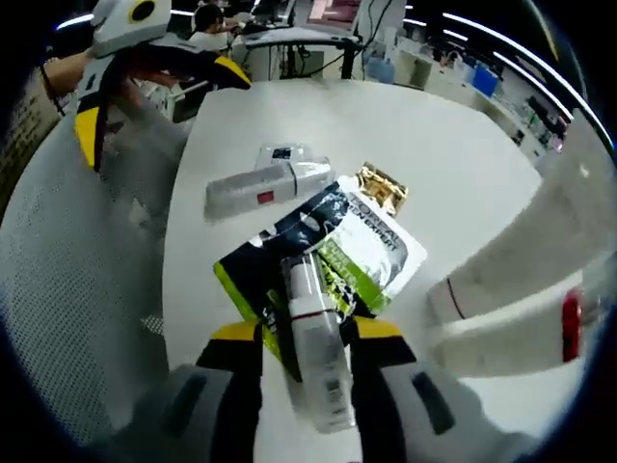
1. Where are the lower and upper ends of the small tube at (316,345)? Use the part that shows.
(334,431) and (299,254)
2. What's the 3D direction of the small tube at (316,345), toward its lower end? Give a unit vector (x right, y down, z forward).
(0.18, 0.82, -0.55)
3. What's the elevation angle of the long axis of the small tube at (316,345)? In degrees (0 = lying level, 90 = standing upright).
3 degrees.
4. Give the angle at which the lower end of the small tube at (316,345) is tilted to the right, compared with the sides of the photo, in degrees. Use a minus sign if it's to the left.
11
